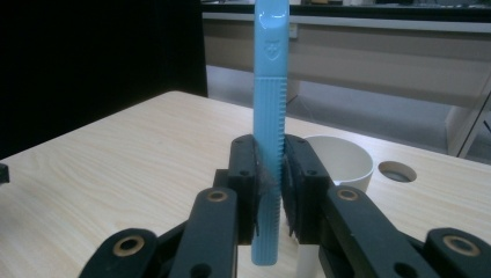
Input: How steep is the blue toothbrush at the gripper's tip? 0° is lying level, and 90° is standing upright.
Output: 72 degrees
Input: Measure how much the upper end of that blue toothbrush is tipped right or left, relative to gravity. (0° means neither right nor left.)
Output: left by 2 degrees
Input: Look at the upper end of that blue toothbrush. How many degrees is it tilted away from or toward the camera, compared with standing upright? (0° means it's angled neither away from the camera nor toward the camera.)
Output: away by 18 degrees
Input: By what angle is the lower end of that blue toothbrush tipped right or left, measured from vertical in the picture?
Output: left by 1 degree
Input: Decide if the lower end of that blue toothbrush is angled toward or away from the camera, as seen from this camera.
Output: away
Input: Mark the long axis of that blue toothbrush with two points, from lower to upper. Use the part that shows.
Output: (269, 265) and (272, 0)
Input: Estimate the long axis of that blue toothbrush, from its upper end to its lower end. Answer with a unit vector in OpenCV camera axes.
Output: [0.01, 0.97, 0.24]
